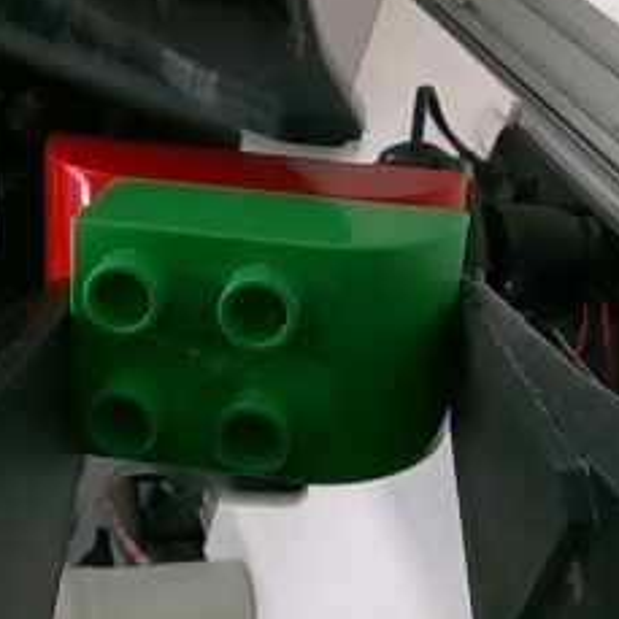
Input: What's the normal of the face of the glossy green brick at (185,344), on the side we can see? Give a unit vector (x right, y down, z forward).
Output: x=-0.06, y=0.34, z=-0.94
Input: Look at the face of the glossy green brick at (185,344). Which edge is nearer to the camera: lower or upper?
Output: upper
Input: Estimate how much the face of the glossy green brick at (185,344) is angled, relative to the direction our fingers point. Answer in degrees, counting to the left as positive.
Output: 4
